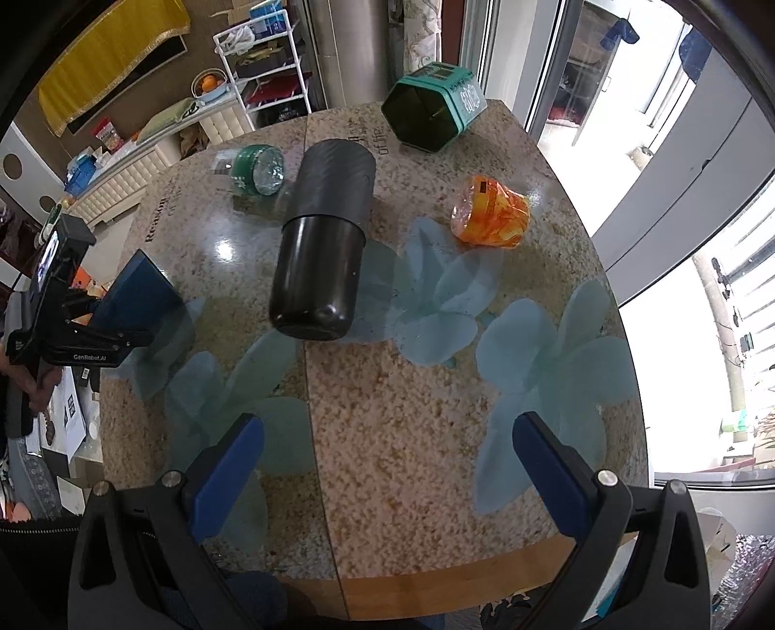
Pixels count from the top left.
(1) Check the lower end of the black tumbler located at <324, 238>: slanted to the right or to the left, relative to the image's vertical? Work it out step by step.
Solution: Ends: lower <309, 340>; upper <345, 139>
Result: To the left.
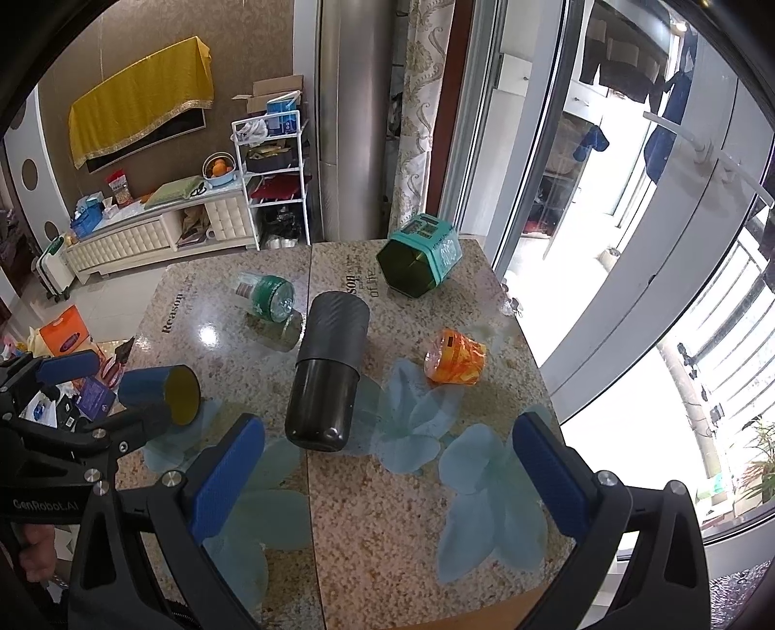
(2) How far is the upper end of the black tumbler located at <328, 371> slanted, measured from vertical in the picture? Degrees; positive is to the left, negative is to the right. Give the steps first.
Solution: Ends: upper <345, 292>; lower <313, 450>
Result: -11
